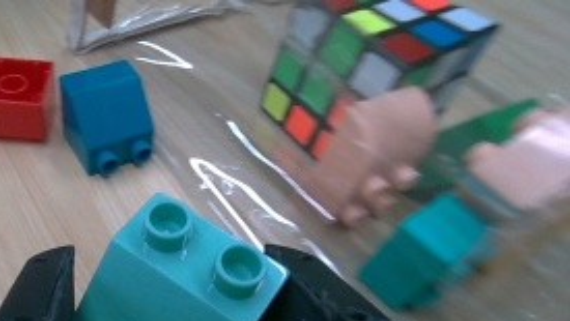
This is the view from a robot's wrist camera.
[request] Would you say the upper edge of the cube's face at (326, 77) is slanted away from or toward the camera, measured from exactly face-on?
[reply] Toward
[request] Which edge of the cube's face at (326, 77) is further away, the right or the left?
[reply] Left
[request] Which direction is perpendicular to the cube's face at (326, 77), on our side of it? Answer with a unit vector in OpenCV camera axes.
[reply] (-0.70, 0.31, -0.64)
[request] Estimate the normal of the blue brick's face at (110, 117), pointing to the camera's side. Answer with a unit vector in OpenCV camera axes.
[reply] (0.60, -0.05, -0.80)
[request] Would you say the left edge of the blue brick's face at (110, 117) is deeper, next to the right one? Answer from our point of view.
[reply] No
